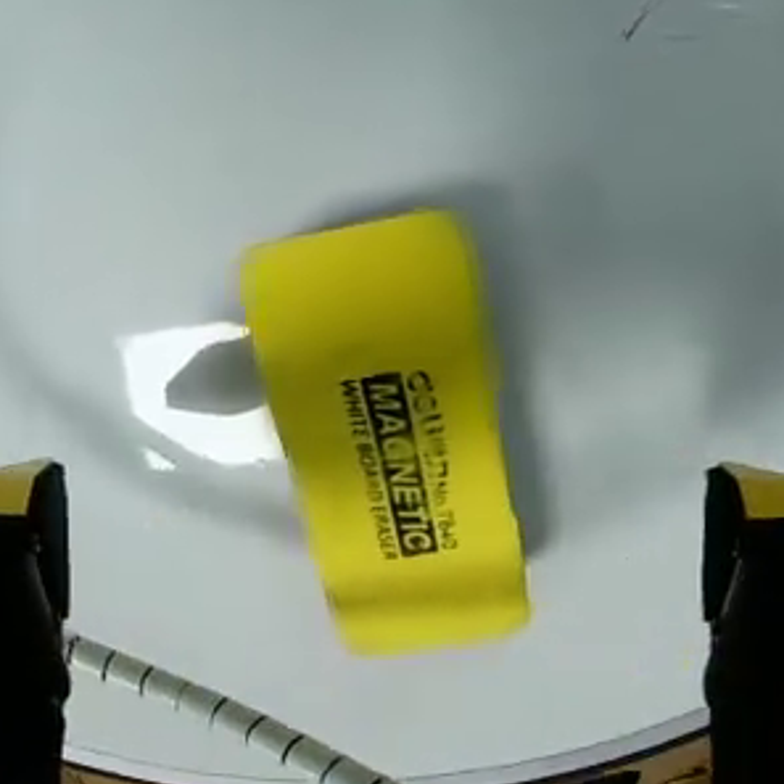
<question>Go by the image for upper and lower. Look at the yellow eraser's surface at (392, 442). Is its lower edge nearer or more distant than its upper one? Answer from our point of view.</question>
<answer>more distant</answer>
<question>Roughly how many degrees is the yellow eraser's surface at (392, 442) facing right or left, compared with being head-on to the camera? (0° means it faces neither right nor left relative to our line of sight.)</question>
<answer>left by 3 degrees</answer>
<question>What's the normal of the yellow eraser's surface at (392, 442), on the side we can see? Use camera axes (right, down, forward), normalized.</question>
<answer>x=-0.05, y=0.33, z=-0.94</answer>
